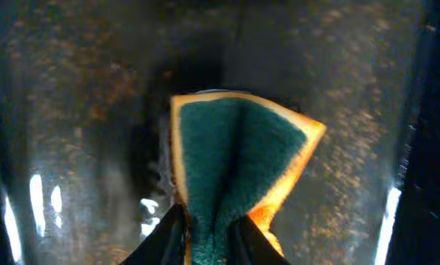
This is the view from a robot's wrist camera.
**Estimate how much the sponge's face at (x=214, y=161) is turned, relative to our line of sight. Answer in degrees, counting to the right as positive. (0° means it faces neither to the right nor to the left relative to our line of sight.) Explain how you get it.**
Normal (right, down, forward): [0.05, -0.20, -0.98]
Result: 2

